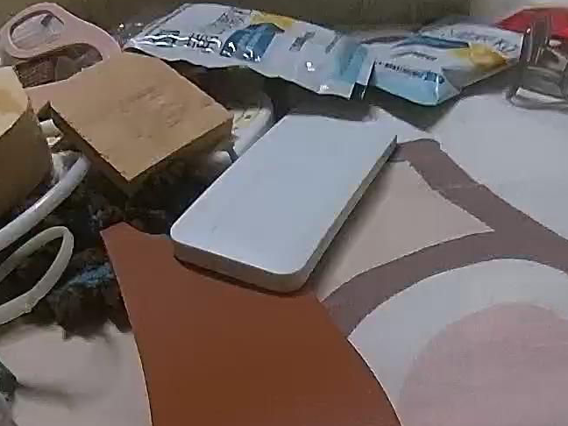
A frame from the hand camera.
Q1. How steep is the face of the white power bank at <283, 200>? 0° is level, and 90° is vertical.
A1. 11°

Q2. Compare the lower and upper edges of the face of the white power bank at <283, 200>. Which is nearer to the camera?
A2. lower

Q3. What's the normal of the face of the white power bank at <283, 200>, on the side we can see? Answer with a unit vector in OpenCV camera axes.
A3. (0.02, -0.76, -0.65)

